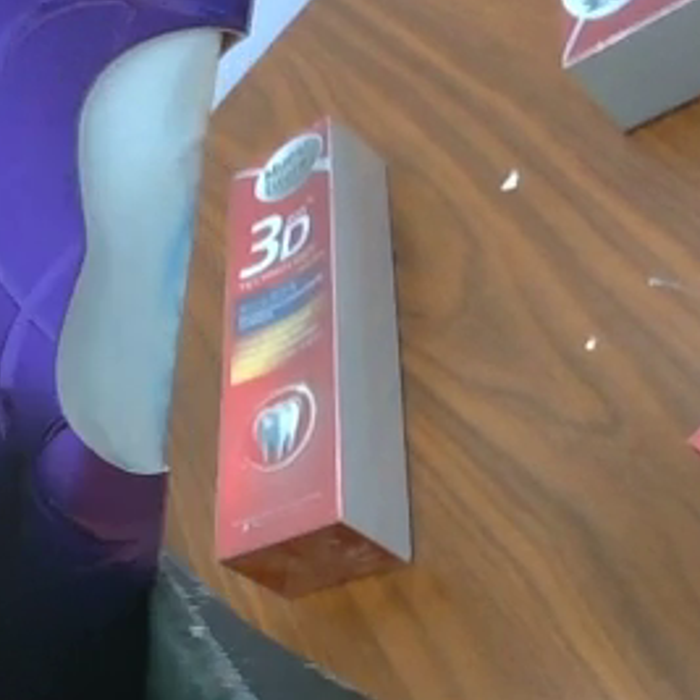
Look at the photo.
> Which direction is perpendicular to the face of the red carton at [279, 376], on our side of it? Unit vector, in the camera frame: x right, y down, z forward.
[-0.59, -0.46, -0.66]
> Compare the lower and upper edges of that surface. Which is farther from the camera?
The upper edge
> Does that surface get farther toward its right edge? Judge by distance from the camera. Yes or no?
No
